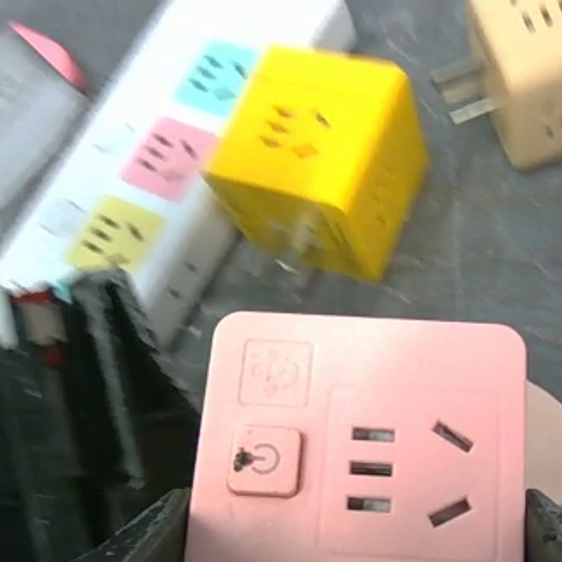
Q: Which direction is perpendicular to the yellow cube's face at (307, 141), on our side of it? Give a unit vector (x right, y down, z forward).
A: (-0.31, -0.43, -0.85)
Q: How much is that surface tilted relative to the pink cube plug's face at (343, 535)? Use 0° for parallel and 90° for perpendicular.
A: 10 degrees
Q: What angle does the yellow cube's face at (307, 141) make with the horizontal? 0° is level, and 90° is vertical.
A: 1 degree
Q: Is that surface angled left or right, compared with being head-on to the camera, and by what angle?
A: left by 19 degrees
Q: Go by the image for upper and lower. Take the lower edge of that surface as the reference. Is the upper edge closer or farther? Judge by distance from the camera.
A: farther
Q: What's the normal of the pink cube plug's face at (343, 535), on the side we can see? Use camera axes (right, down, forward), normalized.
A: (-0.15, -0.39, -0.91)
